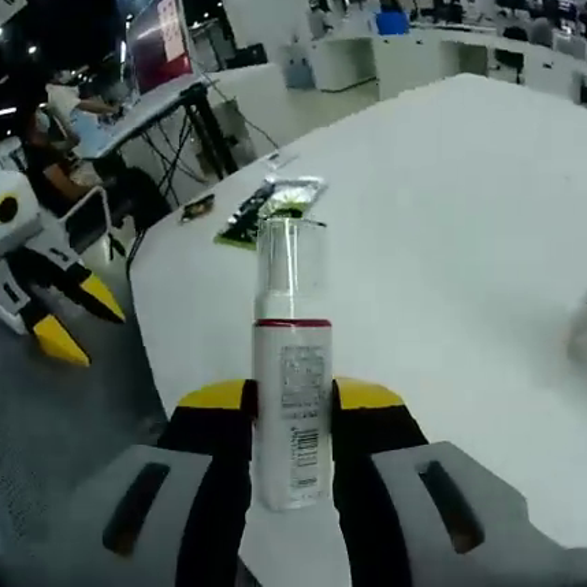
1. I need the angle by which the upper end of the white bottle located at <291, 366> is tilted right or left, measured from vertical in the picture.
0°.
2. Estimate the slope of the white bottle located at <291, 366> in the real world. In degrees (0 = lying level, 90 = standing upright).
30°.
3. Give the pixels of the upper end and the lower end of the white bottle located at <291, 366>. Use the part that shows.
<292, 218> and <290, 510>
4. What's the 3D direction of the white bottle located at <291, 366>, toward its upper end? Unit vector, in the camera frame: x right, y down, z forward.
x=0.00, y=-0.99, z=0.11
